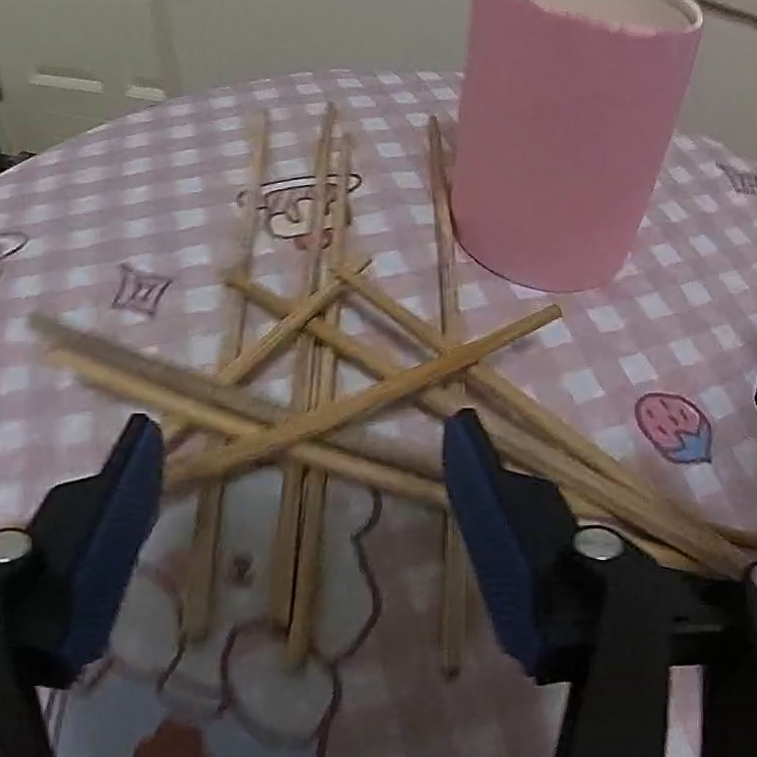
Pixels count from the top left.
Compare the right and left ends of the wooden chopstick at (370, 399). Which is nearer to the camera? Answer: left
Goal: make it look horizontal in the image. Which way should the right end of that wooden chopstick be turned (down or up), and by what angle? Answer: turn it down by 24 degrees
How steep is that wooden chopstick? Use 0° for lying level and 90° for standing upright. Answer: 8 degrees
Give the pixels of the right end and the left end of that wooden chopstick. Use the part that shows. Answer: (559, 310) and (177, 478)
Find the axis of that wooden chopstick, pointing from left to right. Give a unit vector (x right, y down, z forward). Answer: x=0.90, y=-0.40, z=0.17
